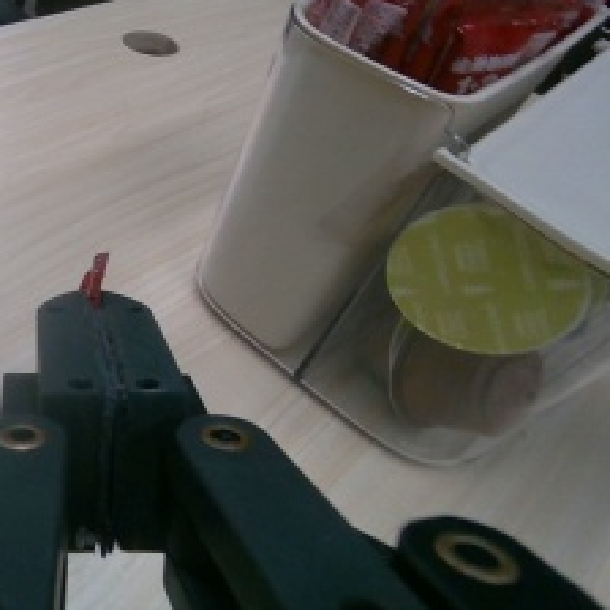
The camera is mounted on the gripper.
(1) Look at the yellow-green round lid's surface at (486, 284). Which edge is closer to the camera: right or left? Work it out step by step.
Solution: Normal (right, down, forward): x=-0.41, y=0.48, z=-0.78
Result: the right edge
